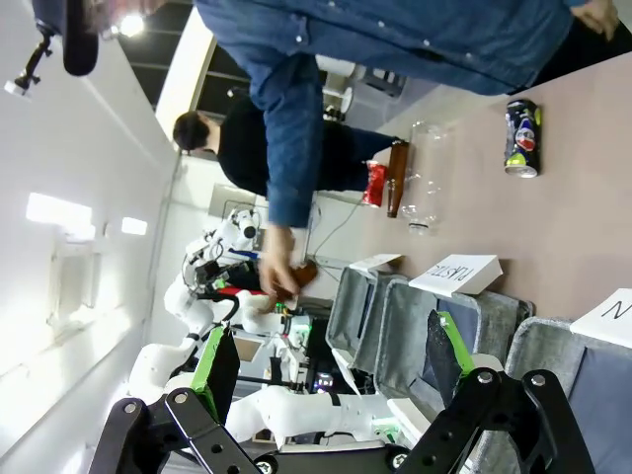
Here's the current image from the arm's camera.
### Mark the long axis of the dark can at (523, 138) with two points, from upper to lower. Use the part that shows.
(523, 99) and (522, 177)

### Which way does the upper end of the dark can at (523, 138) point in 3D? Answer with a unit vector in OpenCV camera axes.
[0.17, -0.98, 0.06]

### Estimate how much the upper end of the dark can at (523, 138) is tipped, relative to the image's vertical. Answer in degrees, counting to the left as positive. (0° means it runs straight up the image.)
-1

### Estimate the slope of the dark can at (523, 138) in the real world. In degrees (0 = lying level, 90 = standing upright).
0°

